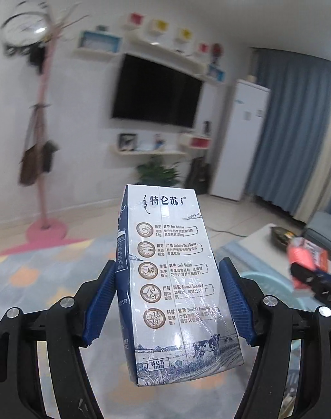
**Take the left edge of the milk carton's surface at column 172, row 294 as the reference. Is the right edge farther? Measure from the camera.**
Yes.

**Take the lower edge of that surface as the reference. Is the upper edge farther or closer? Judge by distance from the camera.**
Farther.

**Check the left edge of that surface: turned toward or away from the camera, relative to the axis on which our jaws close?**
Toward.

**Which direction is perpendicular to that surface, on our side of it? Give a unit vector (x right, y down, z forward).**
(0.19, -0.63, -0.75)

